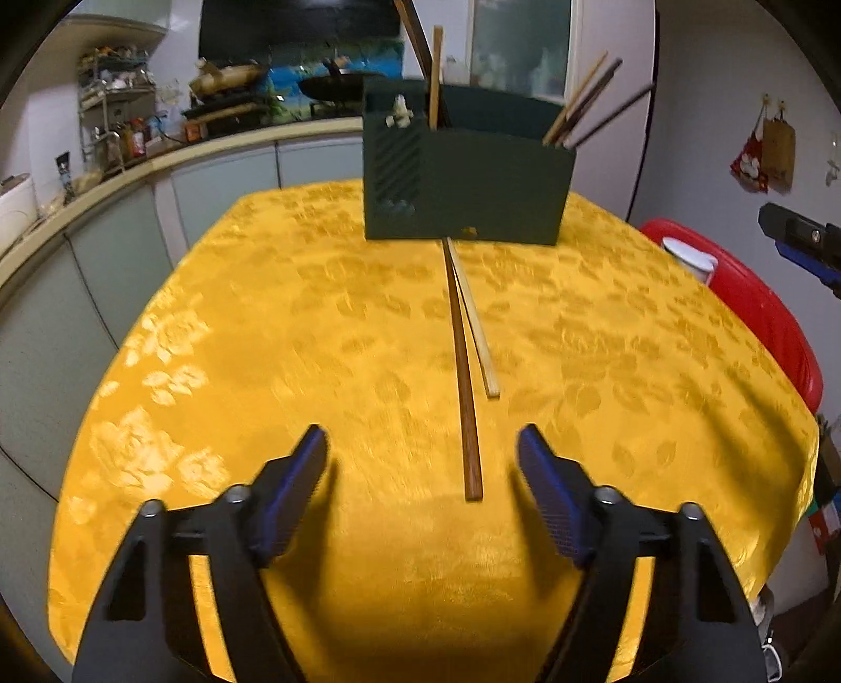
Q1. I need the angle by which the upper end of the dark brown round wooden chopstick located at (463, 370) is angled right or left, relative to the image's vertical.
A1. left by 6 degrees

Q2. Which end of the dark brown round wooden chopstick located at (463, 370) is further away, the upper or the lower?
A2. upper

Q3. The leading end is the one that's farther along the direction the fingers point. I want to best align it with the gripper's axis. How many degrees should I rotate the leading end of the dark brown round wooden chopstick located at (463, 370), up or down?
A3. turn it down by 26 degrees

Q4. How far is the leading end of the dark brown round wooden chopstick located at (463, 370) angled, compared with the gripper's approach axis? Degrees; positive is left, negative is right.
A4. -1

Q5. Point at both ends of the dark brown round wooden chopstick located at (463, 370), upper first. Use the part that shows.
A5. (446, 239) and (475, 501)

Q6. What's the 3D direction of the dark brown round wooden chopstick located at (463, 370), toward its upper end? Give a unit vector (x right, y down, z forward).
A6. x=0.02, y=-0.64, z=0.77

